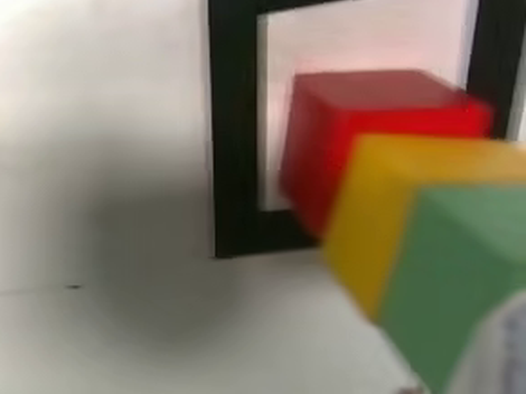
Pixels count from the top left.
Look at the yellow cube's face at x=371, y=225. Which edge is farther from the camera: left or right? left
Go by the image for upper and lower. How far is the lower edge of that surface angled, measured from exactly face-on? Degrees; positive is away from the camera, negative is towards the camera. 0
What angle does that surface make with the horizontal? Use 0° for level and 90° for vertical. 86°
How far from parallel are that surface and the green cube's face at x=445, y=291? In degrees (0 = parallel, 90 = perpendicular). 2°
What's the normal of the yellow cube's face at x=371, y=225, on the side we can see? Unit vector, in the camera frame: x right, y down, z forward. [-0.93, -0.01, -0.37]
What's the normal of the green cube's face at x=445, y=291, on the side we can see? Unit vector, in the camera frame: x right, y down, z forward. [-0.93, 0.02, -0.37]
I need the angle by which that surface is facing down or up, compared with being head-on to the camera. down by 5°
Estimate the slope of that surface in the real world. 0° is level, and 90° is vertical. 85°
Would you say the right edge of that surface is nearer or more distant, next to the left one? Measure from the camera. nearer
